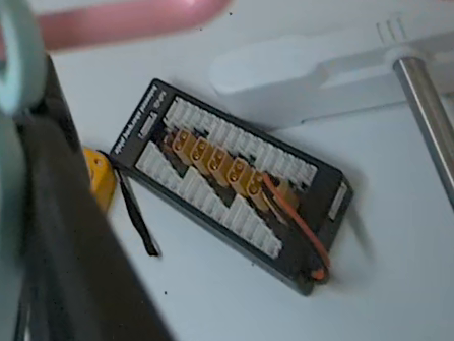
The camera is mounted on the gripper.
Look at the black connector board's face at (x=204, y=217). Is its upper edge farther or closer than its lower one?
farther
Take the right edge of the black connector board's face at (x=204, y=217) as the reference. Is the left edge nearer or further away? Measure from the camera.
further away
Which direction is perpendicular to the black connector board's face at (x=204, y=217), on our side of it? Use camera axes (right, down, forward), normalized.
x=-0.36, y=-0.44, z=-0.82
